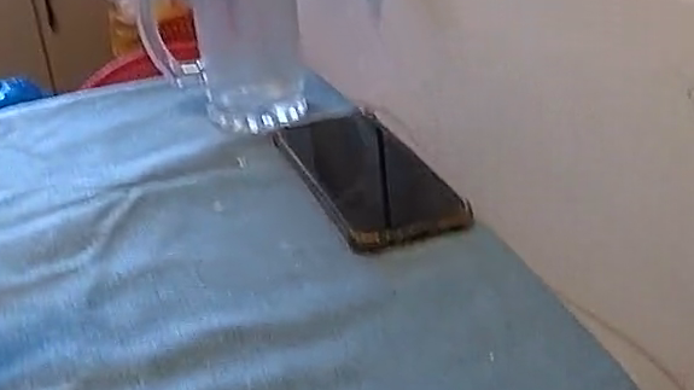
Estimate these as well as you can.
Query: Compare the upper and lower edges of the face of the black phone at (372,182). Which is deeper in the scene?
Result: Upper.
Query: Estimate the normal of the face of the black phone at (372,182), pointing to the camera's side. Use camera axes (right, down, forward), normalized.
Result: [-0.04, -0.86, -0.51]
